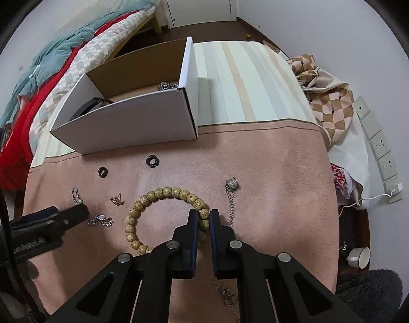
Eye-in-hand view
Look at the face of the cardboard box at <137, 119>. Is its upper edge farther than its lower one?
No.
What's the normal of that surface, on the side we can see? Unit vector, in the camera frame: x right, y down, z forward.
x=0.02, y=0.91, z=-0.41
